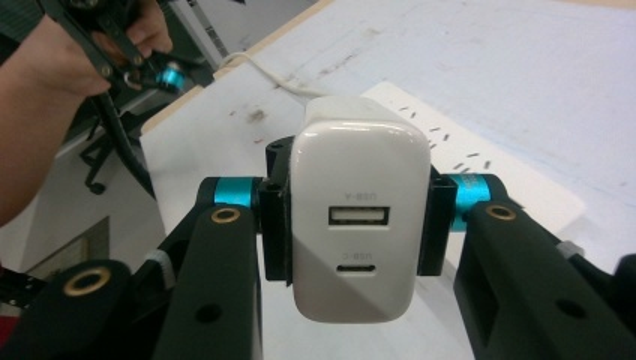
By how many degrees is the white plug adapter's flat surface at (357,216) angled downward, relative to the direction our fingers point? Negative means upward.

0

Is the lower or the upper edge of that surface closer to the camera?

the upper edge

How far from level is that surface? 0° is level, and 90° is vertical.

60°

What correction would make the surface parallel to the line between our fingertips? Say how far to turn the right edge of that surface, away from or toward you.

turn it away from me by 2°

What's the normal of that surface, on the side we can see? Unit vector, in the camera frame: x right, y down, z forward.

x=-0.02, y=0.30, z=-0.95

